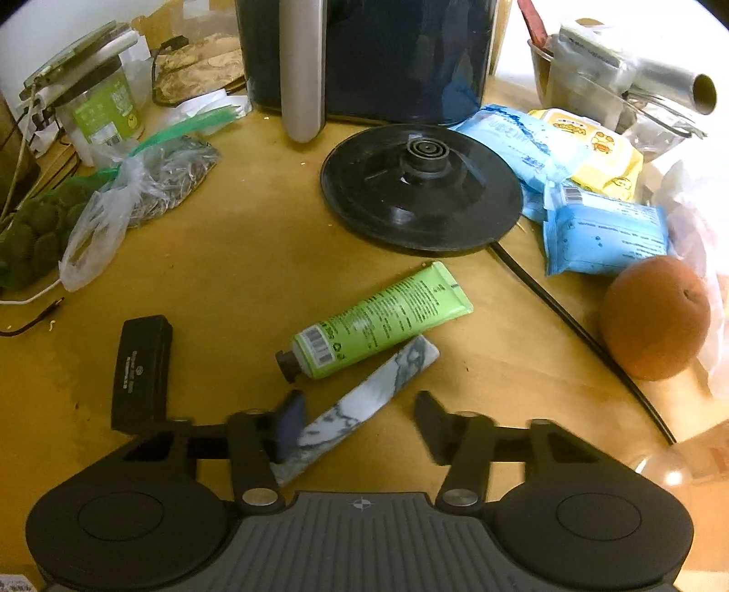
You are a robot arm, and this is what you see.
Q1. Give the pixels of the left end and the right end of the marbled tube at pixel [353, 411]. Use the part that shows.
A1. [275, 480] and [429, 339]

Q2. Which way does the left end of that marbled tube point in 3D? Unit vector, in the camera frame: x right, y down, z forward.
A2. [-0.72, 0.60, -0.35]

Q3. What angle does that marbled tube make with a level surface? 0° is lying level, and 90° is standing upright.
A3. 2°

